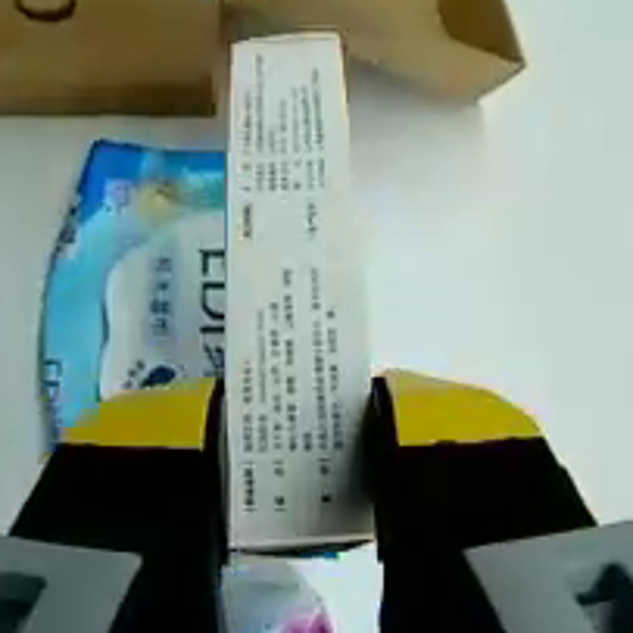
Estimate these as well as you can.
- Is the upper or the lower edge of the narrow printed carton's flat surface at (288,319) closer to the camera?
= The lower edge.
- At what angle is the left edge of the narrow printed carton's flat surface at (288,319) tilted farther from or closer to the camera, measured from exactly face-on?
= 3° farther from the camera.
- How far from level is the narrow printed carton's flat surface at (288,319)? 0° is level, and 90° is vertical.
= 8°.
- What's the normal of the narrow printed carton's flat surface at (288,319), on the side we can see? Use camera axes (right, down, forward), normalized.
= x=-0.01, y=-0.32, z=-0.95
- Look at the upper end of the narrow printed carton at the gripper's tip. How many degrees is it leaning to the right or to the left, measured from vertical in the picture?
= 0°.
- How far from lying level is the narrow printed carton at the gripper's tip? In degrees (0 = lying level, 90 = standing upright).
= 2°.
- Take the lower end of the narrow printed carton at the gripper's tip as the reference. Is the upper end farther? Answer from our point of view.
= Yes.
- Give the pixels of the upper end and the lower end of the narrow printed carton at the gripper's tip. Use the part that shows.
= (290,32) and (291,556)
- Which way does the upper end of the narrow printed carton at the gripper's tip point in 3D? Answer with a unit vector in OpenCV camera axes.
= x=-0.02, y=-0.95, z=0.32
